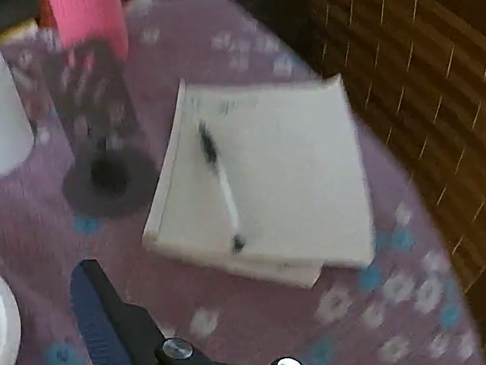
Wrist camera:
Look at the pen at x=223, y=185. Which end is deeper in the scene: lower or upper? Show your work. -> Ends: upper x=199, y=123; lower x=244, y=249
Axis, lower to upper (right, down, forward): x=-0.32, y=-0.72, z=0.61
Result: The upper end
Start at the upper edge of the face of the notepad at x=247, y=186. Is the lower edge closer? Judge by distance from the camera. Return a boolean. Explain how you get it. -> Normal (right, down, forward): x=0.08, y=-0.67, z=-0.74
Result: True
